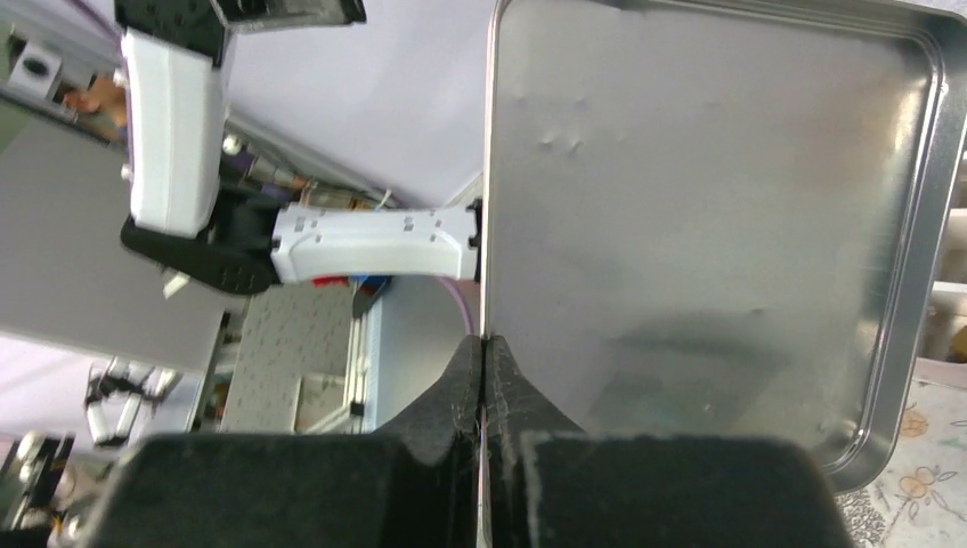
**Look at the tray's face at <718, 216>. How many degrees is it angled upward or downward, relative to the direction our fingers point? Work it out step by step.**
Normal (right, down, forward): x=0.07, y=0.23, z=-0.97
Fingers: x=0.01, y=-0.76, z=0.65
Result: 36° up

